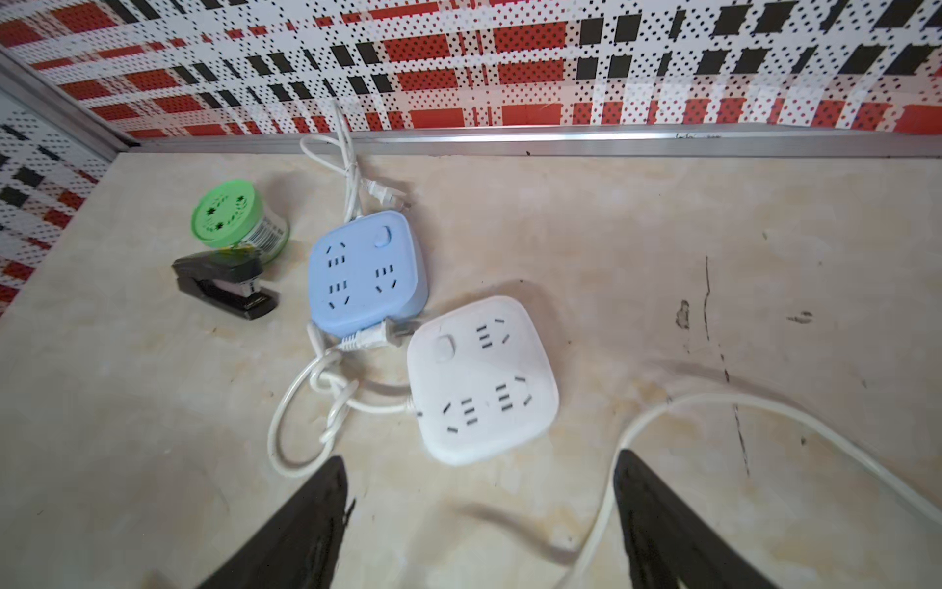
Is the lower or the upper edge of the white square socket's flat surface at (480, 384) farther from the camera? upper
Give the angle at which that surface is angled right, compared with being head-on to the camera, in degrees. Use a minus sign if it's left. -10
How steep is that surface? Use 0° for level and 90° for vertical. 0 deg
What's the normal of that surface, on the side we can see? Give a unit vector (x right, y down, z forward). (-0.20, -0.40, -0.90)
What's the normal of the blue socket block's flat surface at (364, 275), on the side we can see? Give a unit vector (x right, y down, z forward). (-0.19, -0.37, -0.91)
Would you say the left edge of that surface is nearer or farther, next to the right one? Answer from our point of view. farther
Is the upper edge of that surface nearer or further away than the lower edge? further away
